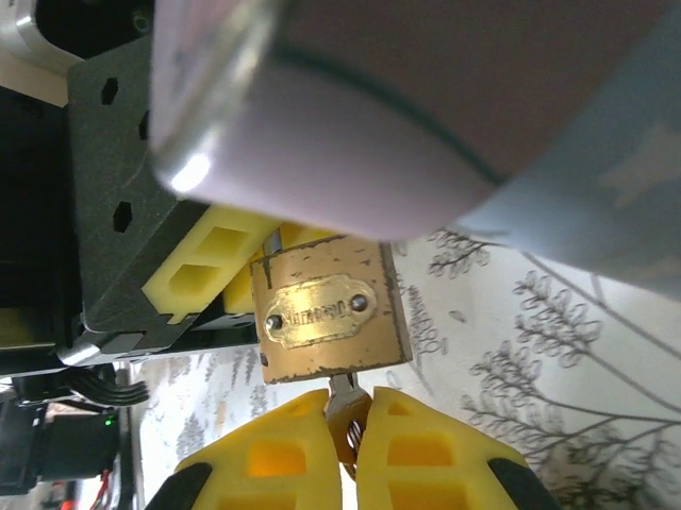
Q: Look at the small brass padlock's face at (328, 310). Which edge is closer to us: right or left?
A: The right edge
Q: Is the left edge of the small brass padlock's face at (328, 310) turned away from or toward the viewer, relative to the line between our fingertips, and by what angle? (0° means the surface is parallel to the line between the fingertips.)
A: 18° away from the viewer
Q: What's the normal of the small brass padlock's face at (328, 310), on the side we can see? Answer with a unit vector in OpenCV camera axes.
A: [-0.32, -0.07, -0.94]
